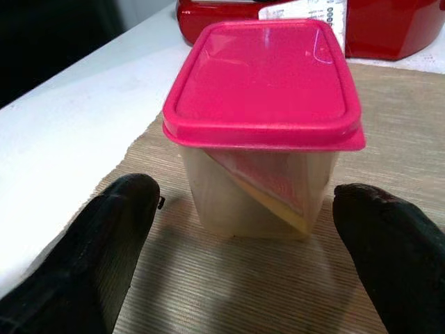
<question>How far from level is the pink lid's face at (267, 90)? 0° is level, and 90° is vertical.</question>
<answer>3°</answer>
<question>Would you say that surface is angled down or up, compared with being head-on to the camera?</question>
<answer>Up</answer>
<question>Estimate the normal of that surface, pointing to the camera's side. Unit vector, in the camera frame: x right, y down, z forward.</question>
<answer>(-0.09, -0.68, -0.73)</answer>
